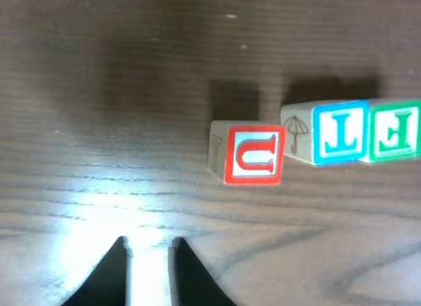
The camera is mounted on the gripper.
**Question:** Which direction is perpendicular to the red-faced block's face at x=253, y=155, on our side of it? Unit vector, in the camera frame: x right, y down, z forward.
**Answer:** [0.25, 0.22, -0.94]

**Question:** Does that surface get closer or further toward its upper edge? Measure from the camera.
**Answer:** Closer

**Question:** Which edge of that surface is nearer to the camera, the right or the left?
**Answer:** Left

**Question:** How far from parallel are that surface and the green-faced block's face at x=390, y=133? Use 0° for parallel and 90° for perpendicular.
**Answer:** 3 degrees

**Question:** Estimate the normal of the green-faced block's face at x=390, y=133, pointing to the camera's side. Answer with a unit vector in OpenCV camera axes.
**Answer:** [0.29, 0.19, -0.94]

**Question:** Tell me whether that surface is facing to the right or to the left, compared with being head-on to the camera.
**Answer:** Right

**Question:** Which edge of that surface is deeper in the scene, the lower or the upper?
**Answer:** Lower

